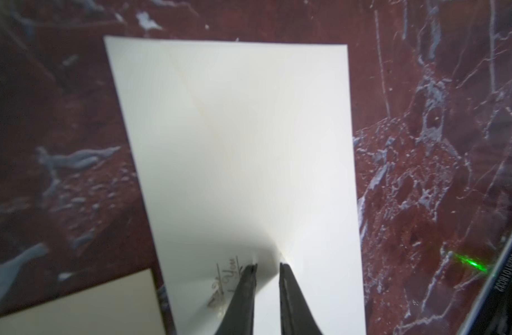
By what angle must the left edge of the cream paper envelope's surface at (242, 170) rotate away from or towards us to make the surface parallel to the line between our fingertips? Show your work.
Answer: Normal (right, down, forward): [0.31, 0.10, -0.94]
Line between the fingertips: [1.00, 0.00, -0.06]
Result: turn it away from us by 21°
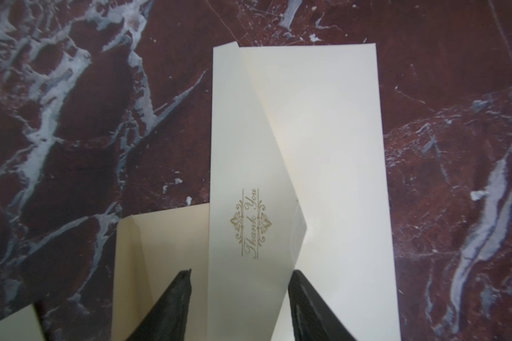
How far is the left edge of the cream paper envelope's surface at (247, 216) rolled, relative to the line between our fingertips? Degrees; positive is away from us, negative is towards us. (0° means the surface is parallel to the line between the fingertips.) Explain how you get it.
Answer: Normal (right, down, forward): [0.05, -0.12, -0.99]
Line between the fingertips: [1.00, 0.00, 0.09]
Result: 2
